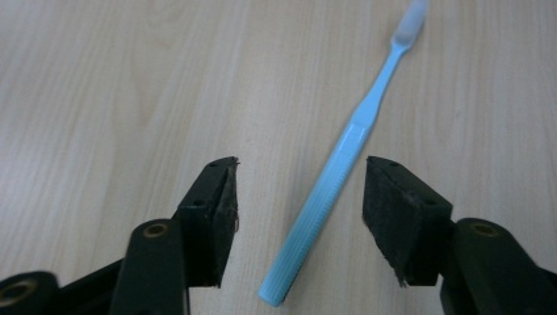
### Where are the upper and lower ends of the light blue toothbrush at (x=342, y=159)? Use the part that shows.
(x=425, y=0) and (x=267, y=303)

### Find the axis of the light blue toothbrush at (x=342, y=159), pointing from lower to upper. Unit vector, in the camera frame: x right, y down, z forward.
(0.49, -0.85, 0.18)

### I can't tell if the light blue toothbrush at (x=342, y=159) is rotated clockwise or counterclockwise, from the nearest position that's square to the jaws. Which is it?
clockwise

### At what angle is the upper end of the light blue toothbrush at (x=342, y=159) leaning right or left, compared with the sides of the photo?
28 deg right

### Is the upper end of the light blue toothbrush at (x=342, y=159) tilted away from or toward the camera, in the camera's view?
away from the camera

